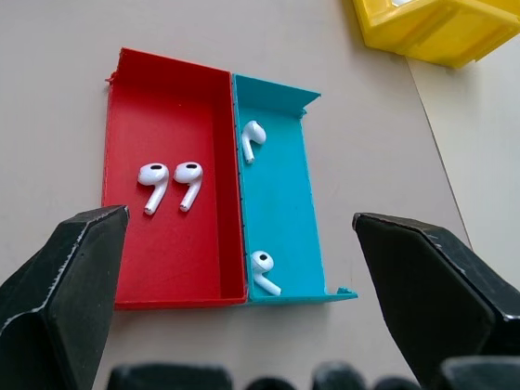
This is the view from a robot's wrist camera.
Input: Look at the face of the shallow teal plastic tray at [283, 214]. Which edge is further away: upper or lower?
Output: Upper.
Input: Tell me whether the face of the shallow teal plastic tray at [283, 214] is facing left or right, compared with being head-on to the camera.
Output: Right.
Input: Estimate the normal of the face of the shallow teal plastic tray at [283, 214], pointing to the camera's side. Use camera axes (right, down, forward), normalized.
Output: [0.45, -0.35, -0.82]
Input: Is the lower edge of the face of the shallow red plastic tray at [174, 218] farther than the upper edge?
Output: No.
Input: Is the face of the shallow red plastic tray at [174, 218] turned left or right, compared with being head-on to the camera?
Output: Right.
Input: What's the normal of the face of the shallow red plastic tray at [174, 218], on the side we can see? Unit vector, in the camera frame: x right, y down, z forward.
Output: [0.45, -0.36, -0.81]
